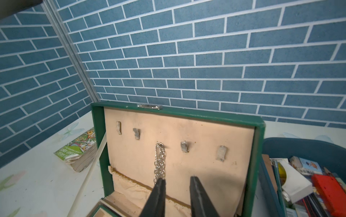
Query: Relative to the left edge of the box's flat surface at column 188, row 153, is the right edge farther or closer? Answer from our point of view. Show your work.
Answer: Normal (right, down, forward): [-0.46, 0.14, -0.88]
Result: Closer
